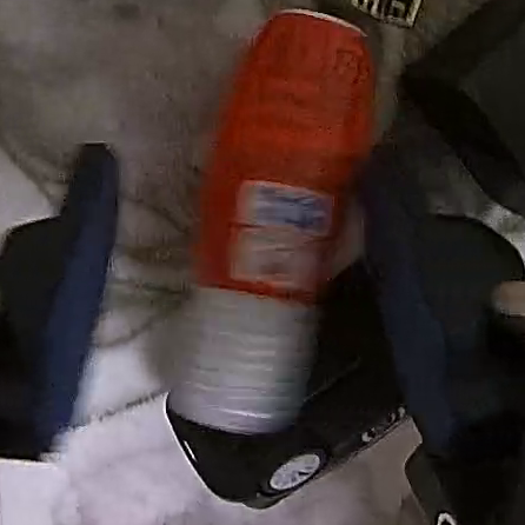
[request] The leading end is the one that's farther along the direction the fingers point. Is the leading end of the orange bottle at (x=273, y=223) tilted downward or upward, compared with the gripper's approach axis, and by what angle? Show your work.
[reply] Ends: upper (x=318, y=13); lower (x=222, y=430)
Axis, lower to upper (right, down, forward): (0.22, -0.97, -0.11)
Fingers: (-0.04, -0.61, 0.79)
Result: up by 60°
